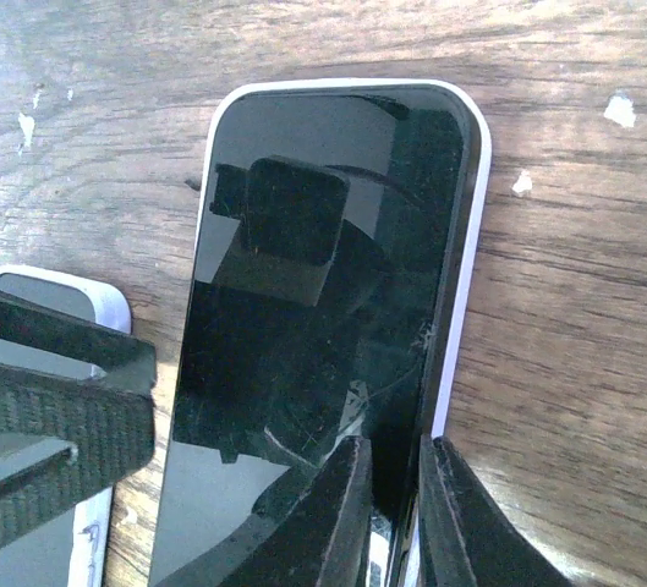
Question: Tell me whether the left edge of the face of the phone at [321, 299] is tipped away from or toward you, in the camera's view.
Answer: Away.

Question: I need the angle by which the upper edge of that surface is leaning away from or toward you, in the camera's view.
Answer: 0 degrees.

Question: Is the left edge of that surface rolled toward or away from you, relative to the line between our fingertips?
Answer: Away.

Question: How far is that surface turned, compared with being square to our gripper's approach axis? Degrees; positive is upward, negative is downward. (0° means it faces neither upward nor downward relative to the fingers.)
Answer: 26

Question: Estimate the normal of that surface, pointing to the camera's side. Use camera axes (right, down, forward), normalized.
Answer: (-0.58, -0.01, -0.81)

